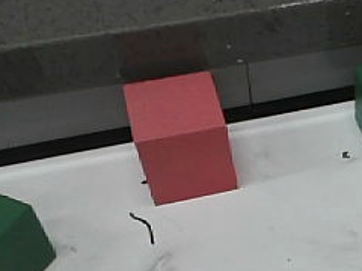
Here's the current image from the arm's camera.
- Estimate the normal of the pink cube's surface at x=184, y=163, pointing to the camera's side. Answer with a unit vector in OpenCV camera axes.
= [0.14, 0.64, -0.76]
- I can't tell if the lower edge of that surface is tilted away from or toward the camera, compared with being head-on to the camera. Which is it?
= away
